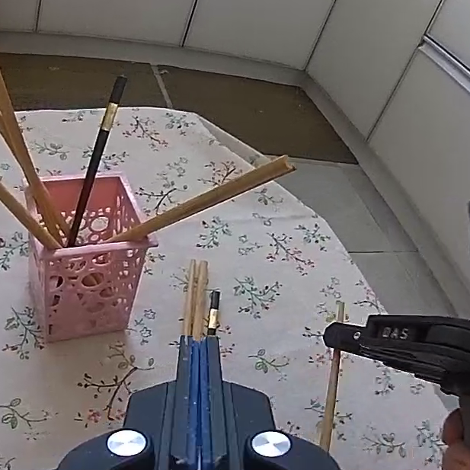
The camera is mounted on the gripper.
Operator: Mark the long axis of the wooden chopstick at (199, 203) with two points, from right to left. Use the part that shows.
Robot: (291, 161) and (107, 246)
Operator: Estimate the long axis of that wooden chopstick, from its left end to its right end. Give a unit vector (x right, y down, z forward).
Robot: x=0.79, y=-0.30, z=-0.54
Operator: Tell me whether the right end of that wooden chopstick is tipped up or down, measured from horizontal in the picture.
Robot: up
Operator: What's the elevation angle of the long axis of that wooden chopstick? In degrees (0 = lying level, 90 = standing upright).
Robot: 55°
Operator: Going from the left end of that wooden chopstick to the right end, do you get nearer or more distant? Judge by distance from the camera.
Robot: nearer
